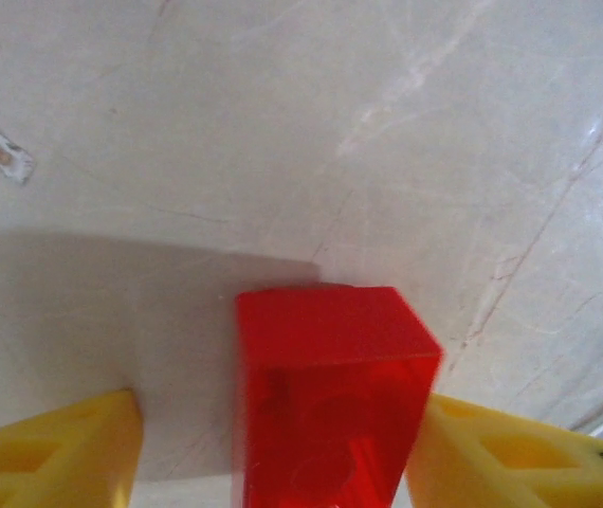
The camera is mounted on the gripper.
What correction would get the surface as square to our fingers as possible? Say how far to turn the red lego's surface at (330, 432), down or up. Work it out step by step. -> Normal (right, down, forward): (0.19, 0.49, -0.85)
Fingers: (-0.08, -0.44, 0.90)
Result: turn it 4 degrees up
